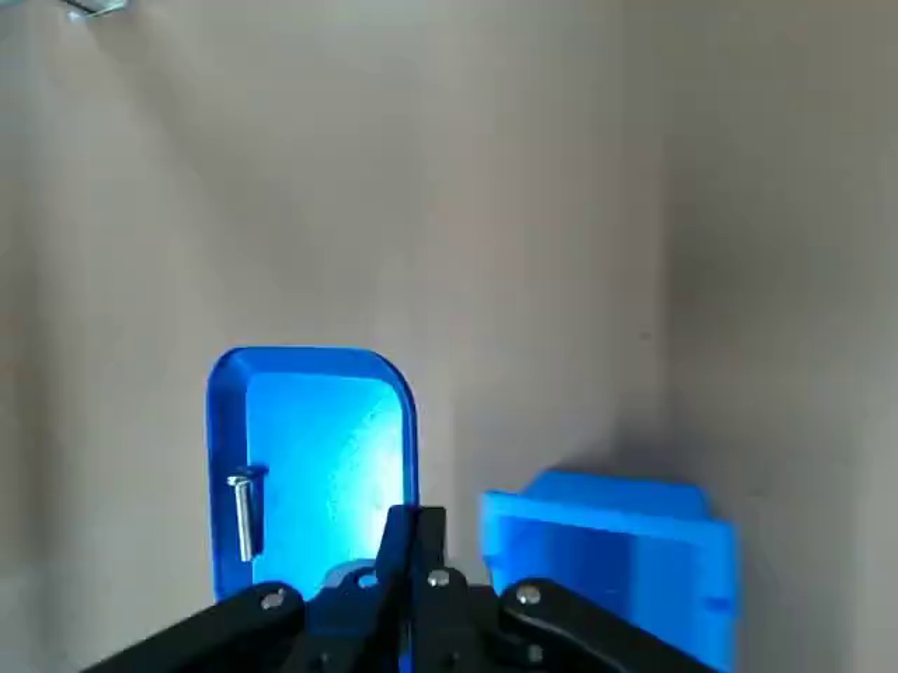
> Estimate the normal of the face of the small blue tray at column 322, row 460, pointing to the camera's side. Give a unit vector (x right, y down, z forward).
x=-0.35, y=0.06, z=-0.93
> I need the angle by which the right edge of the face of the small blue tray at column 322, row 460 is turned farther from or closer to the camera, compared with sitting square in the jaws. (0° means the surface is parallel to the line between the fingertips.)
Closer to the camera by 20 degrees
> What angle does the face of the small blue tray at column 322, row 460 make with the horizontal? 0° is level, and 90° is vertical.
5 degrees
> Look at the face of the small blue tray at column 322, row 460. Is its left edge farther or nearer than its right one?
Farther
